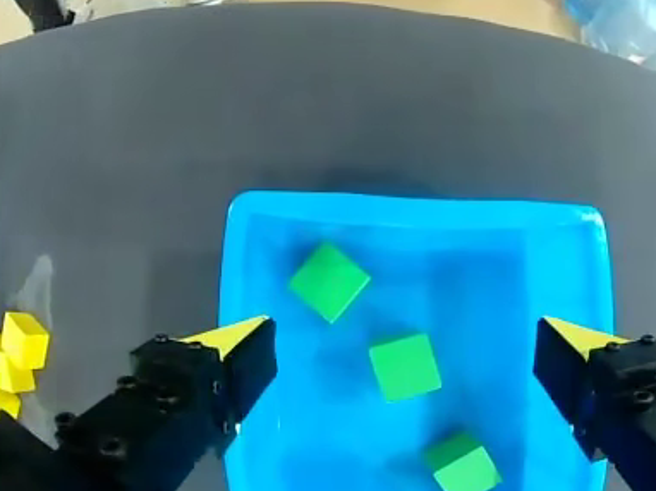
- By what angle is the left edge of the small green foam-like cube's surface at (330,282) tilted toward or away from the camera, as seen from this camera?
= 7° away from the camera
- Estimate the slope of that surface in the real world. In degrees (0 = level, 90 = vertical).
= 4°
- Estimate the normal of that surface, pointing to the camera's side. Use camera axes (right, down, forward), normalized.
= x=-0.13, y=-0.16, z=-0.98
